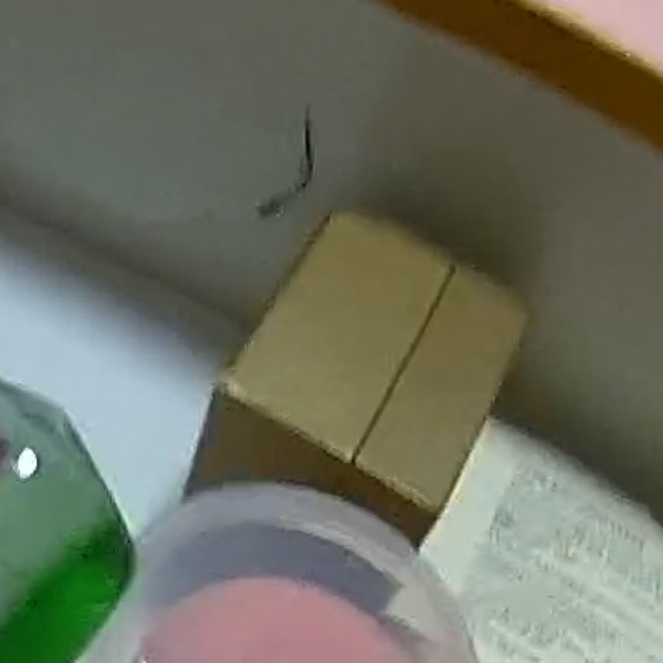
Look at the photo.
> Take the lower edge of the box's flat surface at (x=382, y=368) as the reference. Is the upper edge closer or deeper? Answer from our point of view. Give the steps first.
Normal (right, down, forward): [0.25, -0.61, -0.75]
Result: deeper
